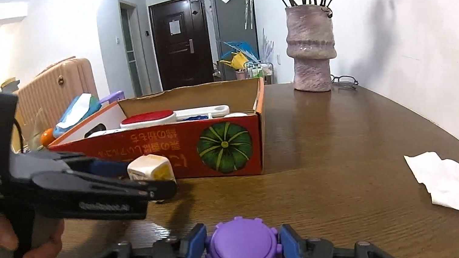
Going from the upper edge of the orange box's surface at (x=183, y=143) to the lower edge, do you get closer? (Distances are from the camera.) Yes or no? No
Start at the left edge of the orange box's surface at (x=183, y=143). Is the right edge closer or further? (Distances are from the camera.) Closer
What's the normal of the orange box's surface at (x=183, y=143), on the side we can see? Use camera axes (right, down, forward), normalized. (-0.13, 0.41, -0.90)
